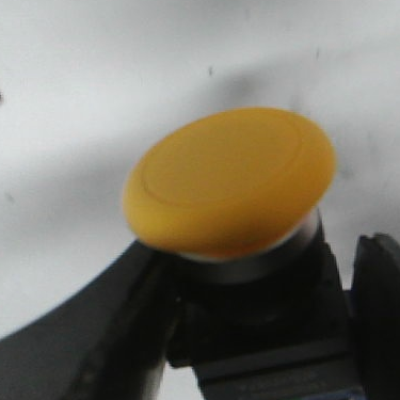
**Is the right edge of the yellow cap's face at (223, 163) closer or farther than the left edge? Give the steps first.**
Normal (right, down, forward): (-0.25, -0.75, -0.62)
Result: closer

